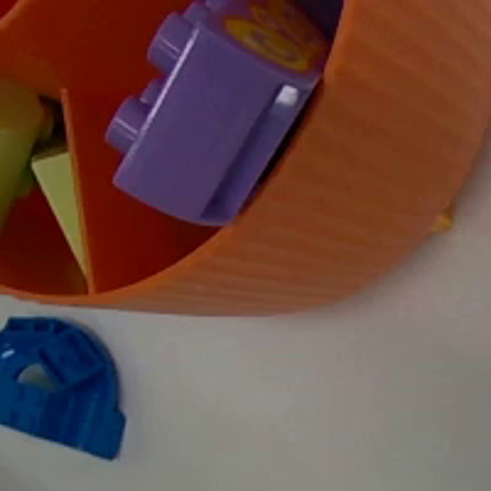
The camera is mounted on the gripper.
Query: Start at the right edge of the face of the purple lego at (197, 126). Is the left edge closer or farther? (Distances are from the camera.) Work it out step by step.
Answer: Normal (right, down, forward): [0.29, 0.48, -0.83]
Result: Closer
